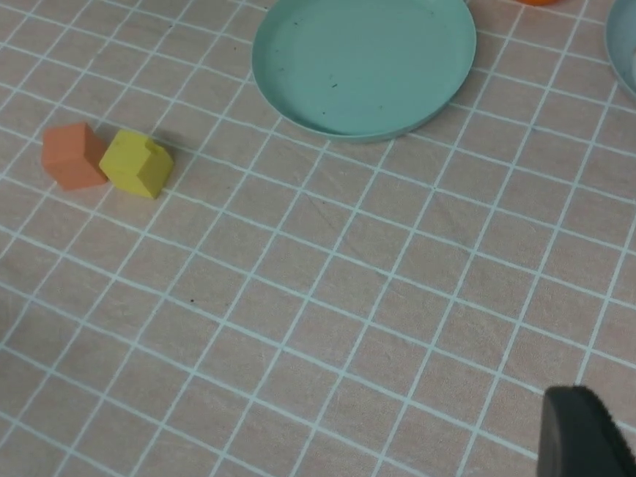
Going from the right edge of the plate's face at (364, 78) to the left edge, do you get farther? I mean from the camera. Yes.
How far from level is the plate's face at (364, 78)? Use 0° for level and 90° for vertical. 0°.
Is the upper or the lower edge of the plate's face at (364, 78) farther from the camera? The upper edge.
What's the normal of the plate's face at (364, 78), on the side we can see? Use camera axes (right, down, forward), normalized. [-0.18, -0.48, -0.86]
